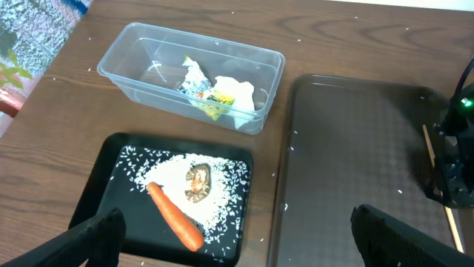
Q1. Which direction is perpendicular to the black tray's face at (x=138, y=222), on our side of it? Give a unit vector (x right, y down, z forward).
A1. (-0.07, -0.42, -0.90)

